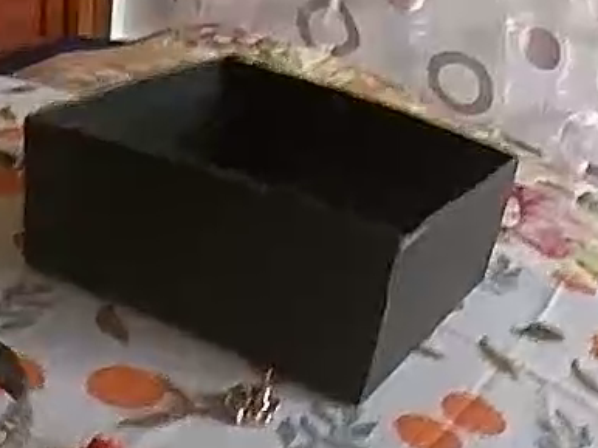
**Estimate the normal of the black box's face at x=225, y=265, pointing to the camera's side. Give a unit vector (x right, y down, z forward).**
x=-0.46, y=0.29, z=-0.84

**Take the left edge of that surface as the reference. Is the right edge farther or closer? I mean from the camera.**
closer

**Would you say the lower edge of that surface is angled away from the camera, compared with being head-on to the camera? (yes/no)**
yes

